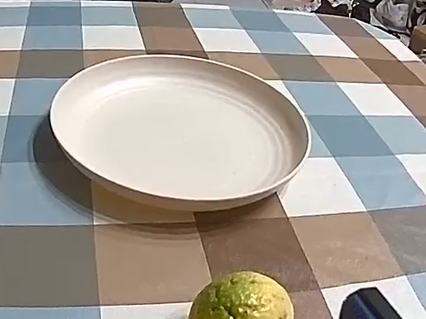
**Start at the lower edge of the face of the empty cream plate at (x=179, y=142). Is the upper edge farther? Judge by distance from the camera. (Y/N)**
Y

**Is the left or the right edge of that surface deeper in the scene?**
The right edge

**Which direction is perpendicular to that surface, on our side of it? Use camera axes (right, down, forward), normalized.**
x=0.17, y=-0.78, z=-0.61

